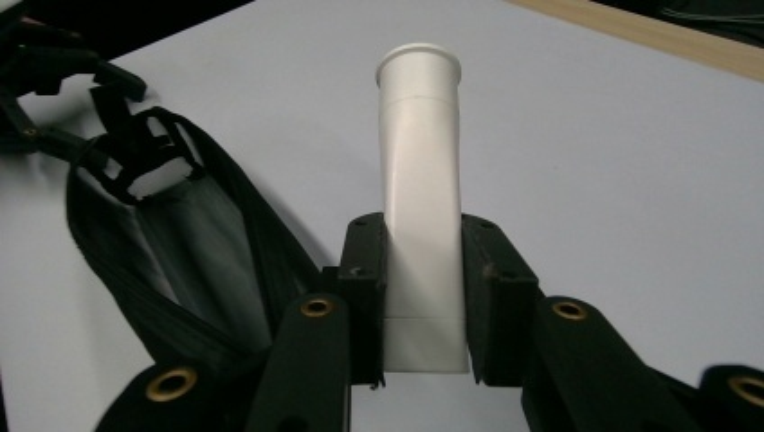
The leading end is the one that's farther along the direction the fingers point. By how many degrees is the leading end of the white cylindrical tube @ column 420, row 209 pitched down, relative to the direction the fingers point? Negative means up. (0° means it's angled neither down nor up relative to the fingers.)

-53

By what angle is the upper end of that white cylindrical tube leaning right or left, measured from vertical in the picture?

Left by 3°.

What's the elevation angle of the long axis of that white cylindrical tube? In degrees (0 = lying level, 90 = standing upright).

18°.

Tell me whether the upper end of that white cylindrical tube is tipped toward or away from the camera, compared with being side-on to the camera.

Away.

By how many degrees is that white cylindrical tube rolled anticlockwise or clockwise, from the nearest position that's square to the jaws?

Anticlockwise by 1°.

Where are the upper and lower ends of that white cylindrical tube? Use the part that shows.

column 411, row 45 and column 429, row 371

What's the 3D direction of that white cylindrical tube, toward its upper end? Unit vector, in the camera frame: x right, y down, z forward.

x=-0.02, y=-0.94, z=0.34

